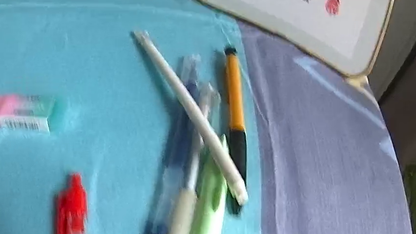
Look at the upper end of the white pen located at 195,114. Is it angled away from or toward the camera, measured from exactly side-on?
away from the camera
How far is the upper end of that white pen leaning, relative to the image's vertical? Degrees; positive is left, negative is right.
33
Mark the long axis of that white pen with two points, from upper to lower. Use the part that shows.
135,30 and 246,203
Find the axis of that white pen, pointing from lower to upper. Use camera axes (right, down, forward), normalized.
[-0.44, -0.66, 0.61]
